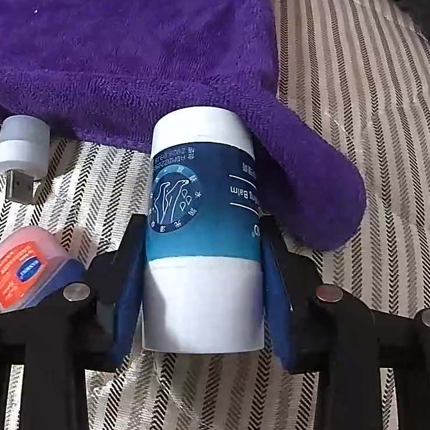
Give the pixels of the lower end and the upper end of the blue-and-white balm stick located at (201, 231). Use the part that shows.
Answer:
(199, 354) and (203, 106)
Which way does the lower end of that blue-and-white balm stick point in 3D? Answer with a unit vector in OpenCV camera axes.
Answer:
(0.00, 0.96, -0.29)
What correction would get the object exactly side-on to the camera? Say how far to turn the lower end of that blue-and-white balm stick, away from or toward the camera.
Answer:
turn it away from the camera by 16 degrees
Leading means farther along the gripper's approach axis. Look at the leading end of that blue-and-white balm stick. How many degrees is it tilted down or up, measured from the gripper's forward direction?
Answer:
up by 45 degrees
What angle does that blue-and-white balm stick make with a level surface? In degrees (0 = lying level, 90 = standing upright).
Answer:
4 degrees
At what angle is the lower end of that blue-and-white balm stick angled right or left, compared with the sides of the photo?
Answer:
left by 1 degree
